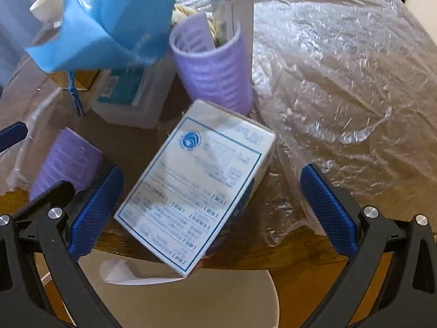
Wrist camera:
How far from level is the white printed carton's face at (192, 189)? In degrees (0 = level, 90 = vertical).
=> 0 degrees
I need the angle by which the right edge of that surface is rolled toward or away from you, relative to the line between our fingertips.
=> toward by 11 degrees
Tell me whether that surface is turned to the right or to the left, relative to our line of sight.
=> left
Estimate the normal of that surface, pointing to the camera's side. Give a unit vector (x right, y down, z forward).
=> [-0.16, -0.27, -0.95]
